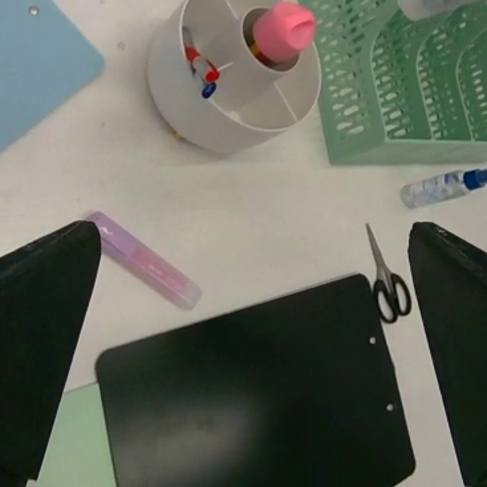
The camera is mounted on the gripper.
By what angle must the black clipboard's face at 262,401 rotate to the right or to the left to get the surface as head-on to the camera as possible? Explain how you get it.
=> Normal (right, down, forward): (0.52, -0.15, -0.84)
Result: Turn it 33° to the left
